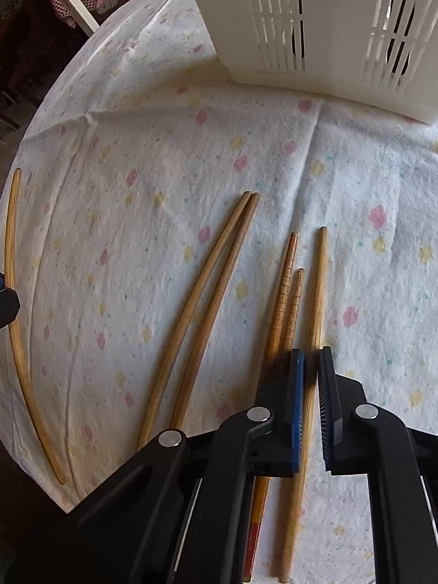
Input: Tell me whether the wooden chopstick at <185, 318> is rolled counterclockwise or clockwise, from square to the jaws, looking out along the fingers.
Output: clockwise
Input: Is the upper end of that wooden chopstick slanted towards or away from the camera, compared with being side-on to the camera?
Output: towards the camera
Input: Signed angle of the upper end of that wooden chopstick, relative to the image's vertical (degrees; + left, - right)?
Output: -23
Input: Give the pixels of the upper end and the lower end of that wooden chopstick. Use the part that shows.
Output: <249, 191> and <139, 450>
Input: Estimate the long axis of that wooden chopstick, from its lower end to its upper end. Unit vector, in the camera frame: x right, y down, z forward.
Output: x=0.43, y=-0.89, z=-0.12
